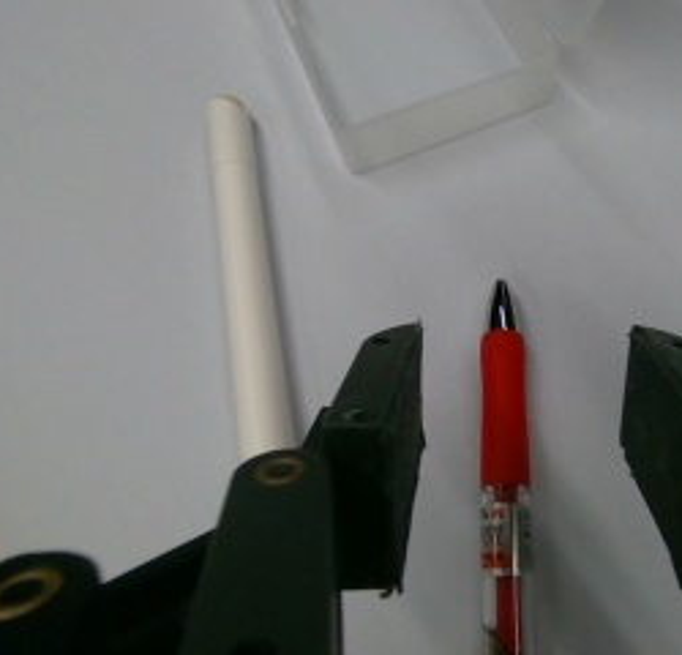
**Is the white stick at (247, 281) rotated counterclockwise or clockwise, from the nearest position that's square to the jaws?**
Counterclockwise.

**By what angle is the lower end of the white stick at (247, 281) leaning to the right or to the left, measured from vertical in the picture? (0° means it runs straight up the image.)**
6 deg to the right.

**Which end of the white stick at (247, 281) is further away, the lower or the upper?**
The upper end.

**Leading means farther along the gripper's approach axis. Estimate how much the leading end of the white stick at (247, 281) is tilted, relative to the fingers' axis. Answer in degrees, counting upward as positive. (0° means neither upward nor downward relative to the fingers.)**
51

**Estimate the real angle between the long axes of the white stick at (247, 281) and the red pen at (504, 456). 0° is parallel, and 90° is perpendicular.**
13 deg.

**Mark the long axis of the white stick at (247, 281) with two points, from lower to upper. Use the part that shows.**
(267, 455) and (226, 96)

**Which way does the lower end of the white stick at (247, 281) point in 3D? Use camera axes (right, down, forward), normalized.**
[0.15, 0.91, -0.39]

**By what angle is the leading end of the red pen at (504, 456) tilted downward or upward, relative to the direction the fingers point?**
52 deg upward.

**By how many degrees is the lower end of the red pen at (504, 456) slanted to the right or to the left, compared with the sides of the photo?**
1 deg to the right.

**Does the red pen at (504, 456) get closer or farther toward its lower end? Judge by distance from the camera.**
Closer.

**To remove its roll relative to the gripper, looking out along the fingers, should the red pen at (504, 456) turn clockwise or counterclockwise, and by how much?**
0 deg.

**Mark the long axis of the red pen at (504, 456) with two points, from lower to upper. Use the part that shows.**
(508, 653) and (499, 282)

